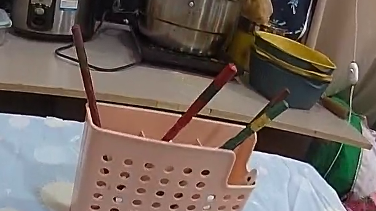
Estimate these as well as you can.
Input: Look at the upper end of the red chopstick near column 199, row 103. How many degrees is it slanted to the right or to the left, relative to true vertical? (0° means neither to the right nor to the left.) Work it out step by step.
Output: Ends: upper column 234, row 65; lower column 163, row 142
Axis, lower to upper (right, down, forward): x=0.58, y=-0.64, z=-0.51
Up: x=0.28, y=-0.89, z=-0.37
Result: To the right by 22°
